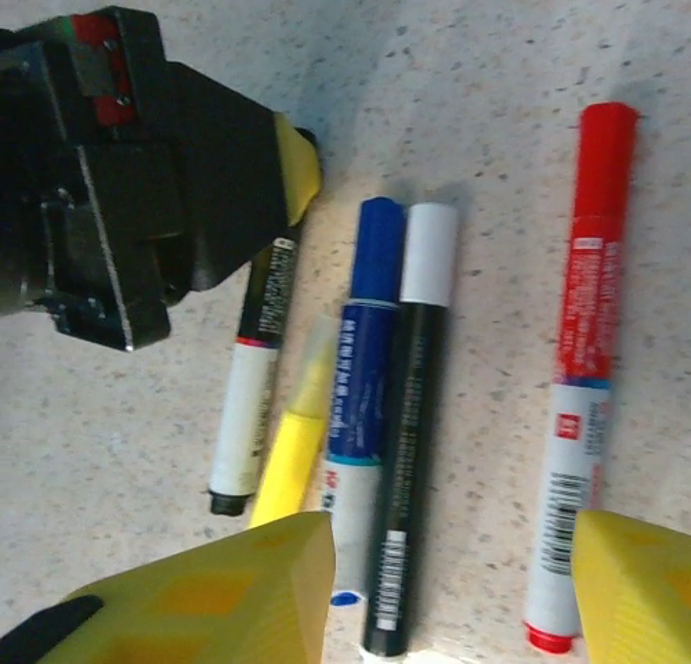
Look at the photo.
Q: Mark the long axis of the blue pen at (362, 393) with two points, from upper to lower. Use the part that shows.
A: (383, 198) and (340, 604)
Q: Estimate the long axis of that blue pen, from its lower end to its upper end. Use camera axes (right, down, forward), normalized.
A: x=0.11, y=-0.99, z=0.07
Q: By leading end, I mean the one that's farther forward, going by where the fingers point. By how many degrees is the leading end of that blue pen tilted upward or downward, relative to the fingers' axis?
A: 59° up
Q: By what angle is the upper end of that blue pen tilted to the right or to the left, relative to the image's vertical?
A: 6° right
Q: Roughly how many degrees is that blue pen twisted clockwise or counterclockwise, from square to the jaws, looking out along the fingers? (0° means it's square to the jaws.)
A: 7° CW
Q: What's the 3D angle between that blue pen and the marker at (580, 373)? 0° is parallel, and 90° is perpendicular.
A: 3°
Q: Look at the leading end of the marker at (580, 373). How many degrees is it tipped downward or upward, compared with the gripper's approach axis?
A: 61° up
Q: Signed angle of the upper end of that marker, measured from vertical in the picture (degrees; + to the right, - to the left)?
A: 7
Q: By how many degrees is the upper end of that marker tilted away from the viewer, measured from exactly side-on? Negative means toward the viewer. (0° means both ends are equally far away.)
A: 1
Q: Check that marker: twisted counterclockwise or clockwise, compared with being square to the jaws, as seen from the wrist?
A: CW
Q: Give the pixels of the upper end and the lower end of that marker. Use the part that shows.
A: (612, 102) and (545, 652)
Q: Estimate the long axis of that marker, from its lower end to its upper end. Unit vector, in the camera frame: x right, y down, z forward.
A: x=0.14, y=-0.99, z=0.03
